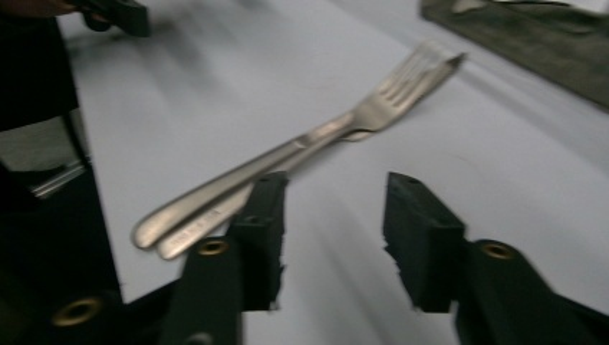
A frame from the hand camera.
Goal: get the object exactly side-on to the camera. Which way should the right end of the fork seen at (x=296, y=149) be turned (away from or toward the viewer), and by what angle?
turn it 11° toward the viewer
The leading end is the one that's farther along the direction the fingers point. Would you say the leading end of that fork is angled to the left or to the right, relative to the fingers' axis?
to the right
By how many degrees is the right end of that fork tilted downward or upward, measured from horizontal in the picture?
28° upward
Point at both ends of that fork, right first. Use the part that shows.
(x=465, y=60) and (x=130, y=236)
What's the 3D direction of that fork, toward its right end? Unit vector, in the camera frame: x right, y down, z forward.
x=0.87, y=-0.47, z=0.13
